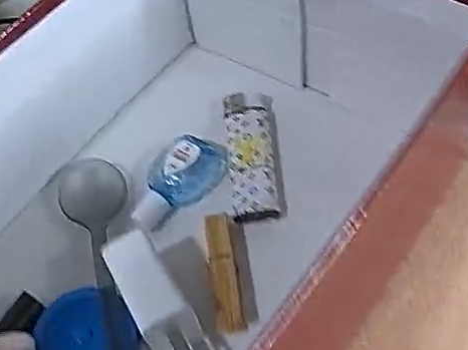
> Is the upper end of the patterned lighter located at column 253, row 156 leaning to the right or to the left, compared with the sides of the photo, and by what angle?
7 deg left
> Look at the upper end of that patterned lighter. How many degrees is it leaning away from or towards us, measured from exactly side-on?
36 deg away
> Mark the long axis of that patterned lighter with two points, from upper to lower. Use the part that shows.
column 245, row 92 and column 261, row 221
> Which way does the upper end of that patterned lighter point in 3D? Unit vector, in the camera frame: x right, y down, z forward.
x=-0.08, y=-0.83, z=0.56
